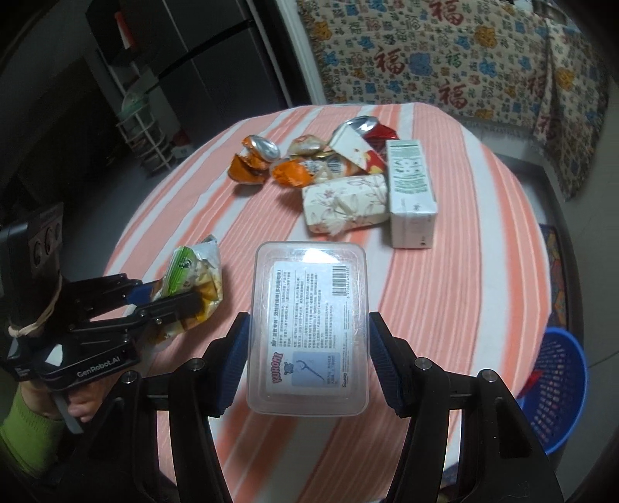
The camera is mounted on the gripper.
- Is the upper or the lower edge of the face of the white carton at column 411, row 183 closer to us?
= lower
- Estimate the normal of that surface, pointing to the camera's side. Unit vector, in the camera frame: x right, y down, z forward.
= x=-0.31, y=-0.55, z=-0.78
